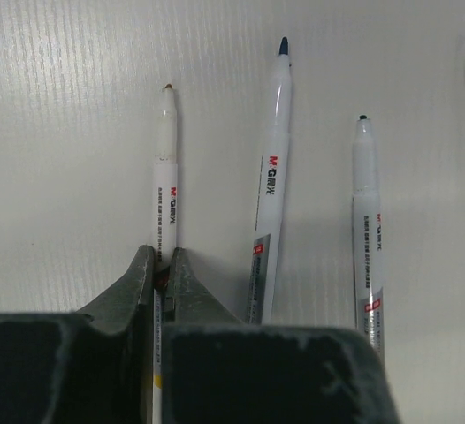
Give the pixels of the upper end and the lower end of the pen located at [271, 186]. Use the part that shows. [284, 37] and [258, 324]
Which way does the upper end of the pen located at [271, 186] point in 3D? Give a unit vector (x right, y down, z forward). (0.08, -0.99, -0.10)
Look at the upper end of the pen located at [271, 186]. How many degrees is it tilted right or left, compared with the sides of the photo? 5° right
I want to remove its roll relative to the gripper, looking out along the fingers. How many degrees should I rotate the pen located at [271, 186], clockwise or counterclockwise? turn it 5° counterclockwise
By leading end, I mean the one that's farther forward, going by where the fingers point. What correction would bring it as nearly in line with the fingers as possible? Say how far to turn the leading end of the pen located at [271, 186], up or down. turn it 47° down
